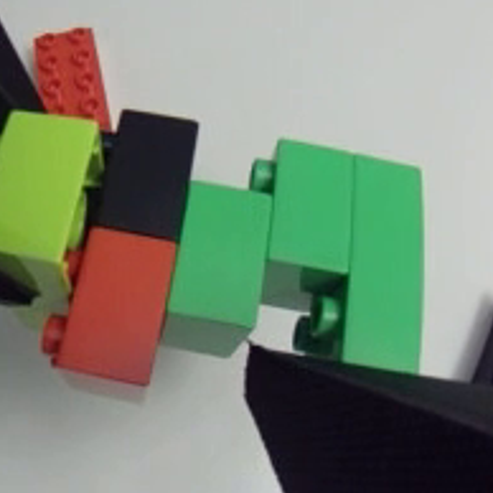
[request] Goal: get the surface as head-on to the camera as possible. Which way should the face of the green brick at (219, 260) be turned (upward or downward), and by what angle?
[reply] Turn it down by 22°.
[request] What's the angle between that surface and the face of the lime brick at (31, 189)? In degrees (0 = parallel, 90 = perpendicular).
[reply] 2°.
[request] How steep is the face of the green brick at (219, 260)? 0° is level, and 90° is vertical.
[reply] 3°.
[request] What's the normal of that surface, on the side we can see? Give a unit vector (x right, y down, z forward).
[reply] (0.17, -0.39, -0.91)
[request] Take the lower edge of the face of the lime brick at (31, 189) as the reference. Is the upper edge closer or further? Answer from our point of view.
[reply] Further.
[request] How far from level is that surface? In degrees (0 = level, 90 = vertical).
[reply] 3°.
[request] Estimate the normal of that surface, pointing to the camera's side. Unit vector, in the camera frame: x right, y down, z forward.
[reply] (0.16, -0.36, -0.92)
